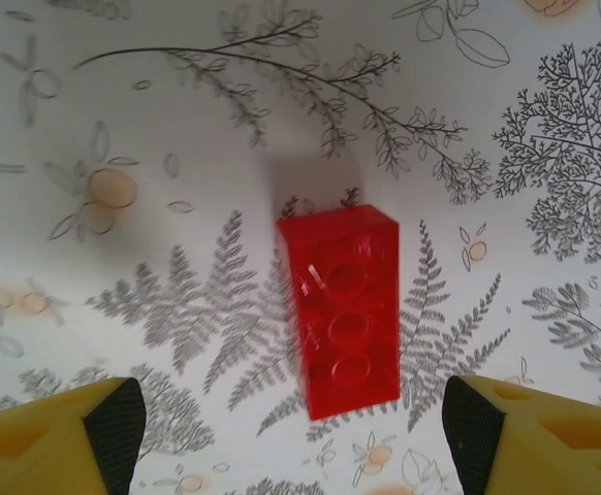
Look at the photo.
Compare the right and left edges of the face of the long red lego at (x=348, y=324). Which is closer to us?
the left edge
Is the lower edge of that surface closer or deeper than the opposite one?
deeper
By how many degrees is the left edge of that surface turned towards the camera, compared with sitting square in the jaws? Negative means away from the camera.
10
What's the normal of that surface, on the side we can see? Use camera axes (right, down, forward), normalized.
x=0.21, y=0.37, z=-0.91
